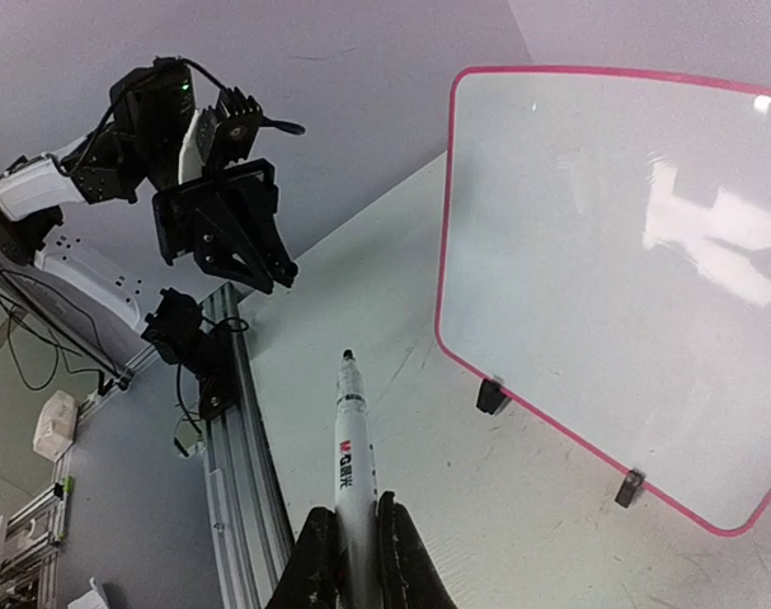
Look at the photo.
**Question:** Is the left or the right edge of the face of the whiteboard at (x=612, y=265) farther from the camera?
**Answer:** left

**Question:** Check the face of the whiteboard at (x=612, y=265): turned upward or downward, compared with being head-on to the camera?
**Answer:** down

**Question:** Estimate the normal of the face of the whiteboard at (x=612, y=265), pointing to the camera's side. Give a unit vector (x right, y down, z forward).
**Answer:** [-0.83, 0.20, -0.53]

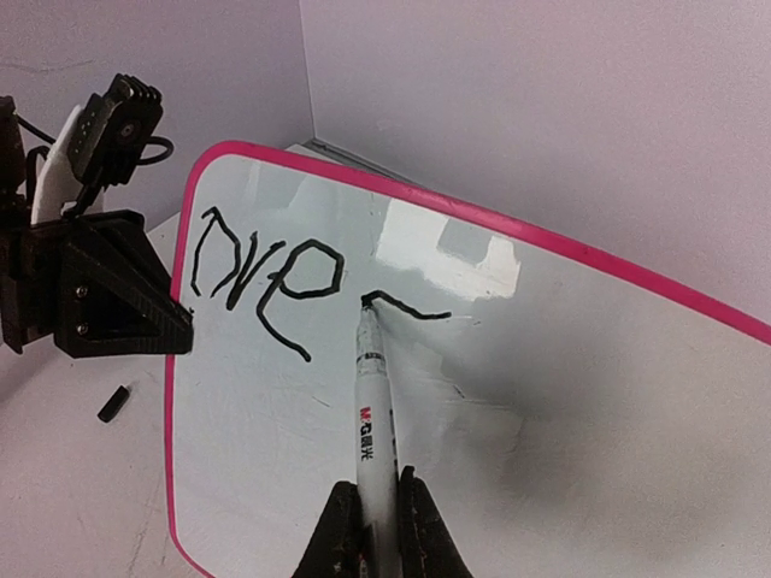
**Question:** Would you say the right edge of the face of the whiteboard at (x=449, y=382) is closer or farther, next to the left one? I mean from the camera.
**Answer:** closer

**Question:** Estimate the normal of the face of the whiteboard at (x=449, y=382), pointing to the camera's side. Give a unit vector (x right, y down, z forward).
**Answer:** [-0.38, 0.16, -0.91]

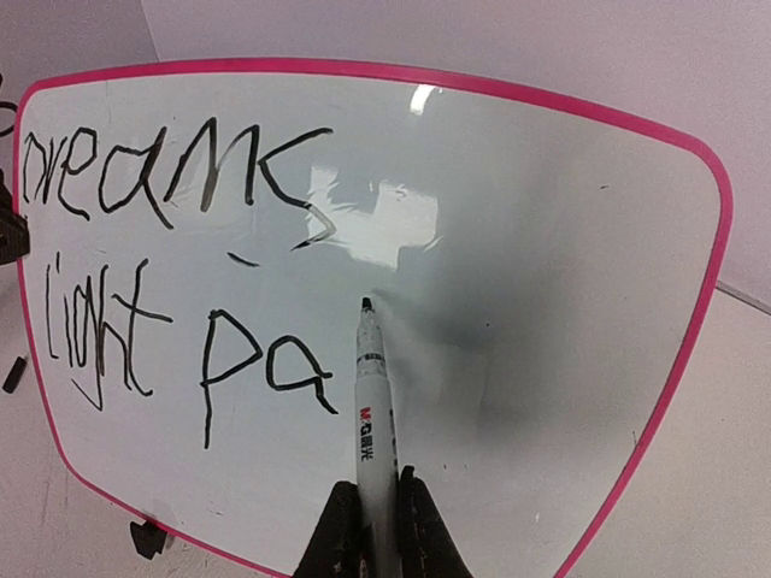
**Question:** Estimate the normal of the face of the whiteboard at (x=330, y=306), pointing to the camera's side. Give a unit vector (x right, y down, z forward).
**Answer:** [-0.18, 0.28, -0.94]

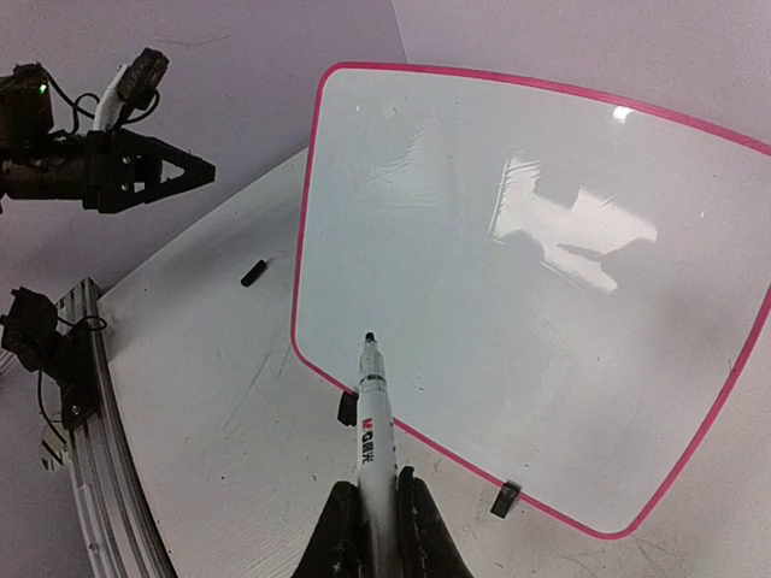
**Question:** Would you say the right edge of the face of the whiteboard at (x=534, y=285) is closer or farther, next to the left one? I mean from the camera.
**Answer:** closer

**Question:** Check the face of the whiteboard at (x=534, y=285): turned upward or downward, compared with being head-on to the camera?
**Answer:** down

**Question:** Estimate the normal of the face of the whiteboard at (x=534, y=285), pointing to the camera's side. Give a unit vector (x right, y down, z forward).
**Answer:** [-0.61, 0.20, -0.76]

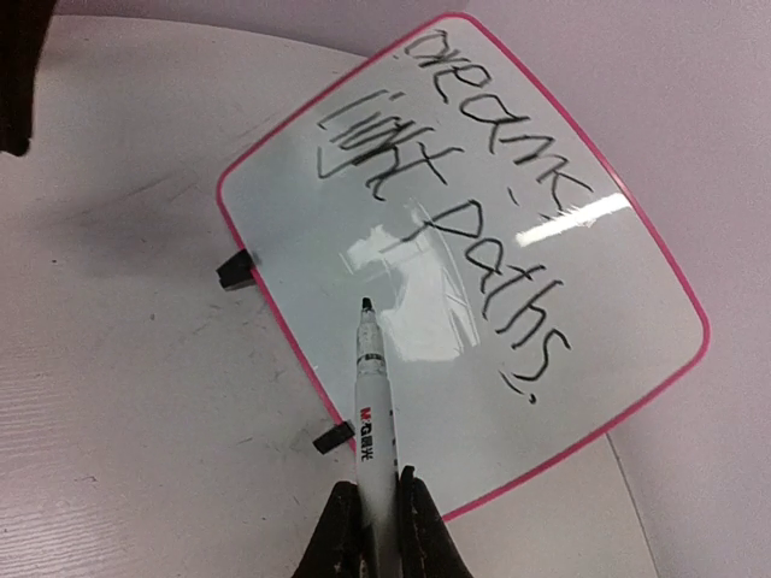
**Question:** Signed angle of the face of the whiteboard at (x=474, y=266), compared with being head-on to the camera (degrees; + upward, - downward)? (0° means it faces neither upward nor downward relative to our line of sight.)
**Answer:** 6

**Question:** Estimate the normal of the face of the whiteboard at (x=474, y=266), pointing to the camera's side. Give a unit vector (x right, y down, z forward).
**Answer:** [-0.25, -0.05, -0.97]

